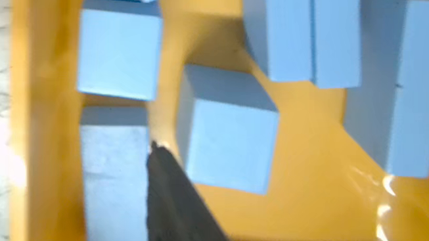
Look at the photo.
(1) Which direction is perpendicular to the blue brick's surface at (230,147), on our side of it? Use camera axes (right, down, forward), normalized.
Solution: (0.18, 0.45, -0.88)
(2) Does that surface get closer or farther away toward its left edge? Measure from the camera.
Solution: closer
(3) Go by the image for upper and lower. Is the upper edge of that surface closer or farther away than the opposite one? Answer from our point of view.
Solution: closer
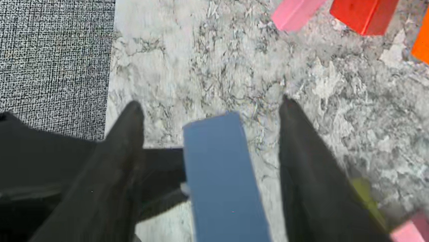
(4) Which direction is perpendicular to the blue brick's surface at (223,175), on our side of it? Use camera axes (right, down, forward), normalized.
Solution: (-0.13, -0.03, -0.99)
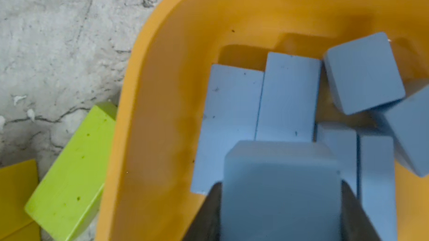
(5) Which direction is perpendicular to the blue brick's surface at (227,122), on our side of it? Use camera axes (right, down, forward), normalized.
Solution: (-0.25, 0.10, -0.96)
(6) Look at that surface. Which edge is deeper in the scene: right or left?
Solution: left
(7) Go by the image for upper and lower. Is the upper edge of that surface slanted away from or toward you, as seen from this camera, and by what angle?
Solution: 7° toward
